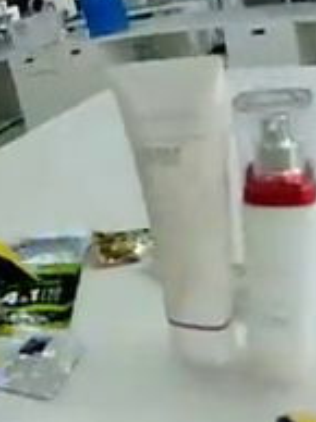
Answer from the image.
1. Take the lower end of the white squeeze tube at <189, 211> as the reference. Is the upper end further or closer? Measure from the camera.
closer
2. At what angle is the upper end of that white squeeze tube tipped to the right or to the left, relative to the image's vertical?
6° to the left
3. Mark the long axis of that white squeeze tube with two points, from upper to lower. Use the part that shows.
<168, 58> and <199, 364>
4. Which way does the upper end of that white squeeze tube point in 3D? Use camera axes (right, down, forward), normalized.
x=-0.12, y=-0.90, z=-0.41
